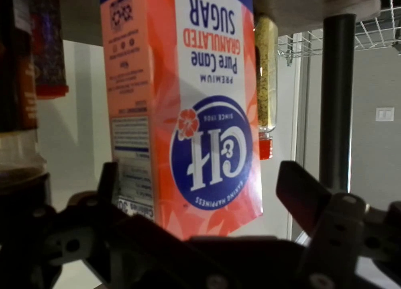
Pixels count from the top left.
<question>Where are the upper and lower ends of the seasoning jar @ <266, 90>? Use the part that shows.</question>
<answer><267, 14> and <266, 159></answer>
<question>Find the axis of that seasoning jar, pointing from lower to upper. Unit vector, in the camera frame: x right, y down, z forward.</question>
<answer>[-0.03, -0.98, -0.18]</answer>
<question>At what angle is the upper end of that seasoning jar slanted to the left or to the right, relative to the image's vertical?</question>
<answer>0 degrees</answer>
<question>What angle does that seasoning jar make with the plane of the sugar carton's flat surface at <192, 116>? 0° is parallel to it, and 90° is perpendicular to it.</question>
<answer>5 degrees</answer>
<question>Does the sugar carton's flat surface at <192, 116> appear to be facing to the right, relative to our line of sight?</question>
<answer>yep</answer>
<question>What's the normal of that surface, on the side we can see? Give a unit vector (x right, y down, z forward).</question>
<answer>[0.76, 0.00, -0.65]</answer>
